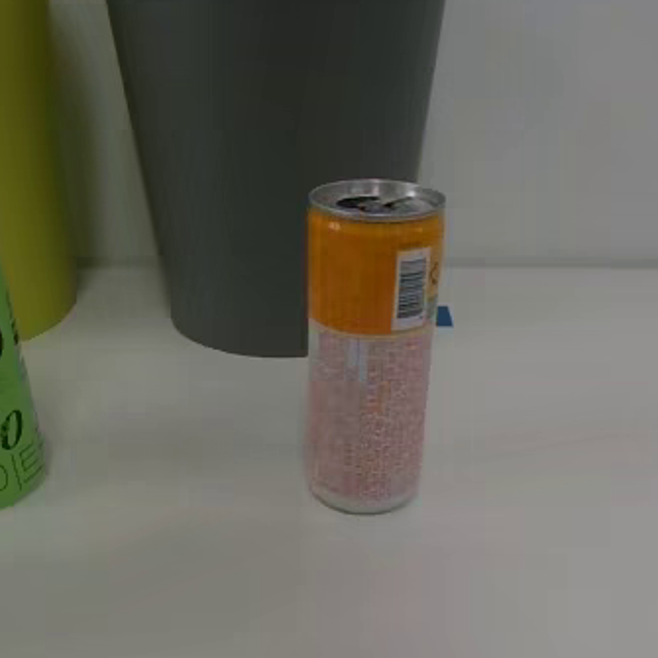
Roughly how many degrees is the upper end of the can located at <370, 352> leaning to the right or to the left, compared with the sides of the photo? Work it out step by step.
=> Ends: upper <383, 179>; lower <357, 512>
Result: 4 deg right
